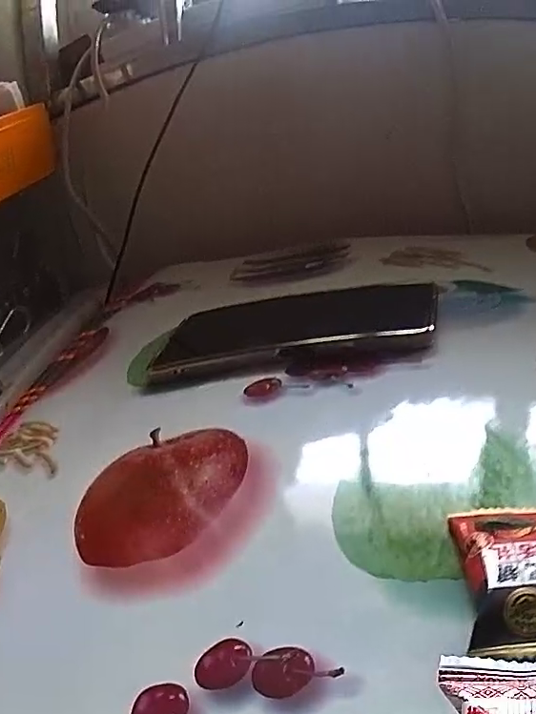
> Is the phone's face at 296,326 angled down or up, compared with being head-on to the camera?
Up
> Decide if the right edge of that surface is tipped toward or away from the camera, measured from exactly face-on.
Toward
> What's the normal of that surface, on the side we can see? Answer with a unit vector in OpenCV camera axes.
(-0.25, -0.86, -0.45)
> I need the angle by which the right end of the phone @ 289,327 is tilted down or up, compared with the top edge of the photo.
Up by 10 degrees
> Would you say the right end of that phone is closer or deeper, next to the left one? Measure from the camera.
Closer
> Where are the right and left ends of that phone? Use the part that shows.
437,308 and 144,359
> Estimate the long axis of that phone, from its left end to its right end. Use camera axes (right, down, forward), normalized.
(0.95, -0.14, -0.26)
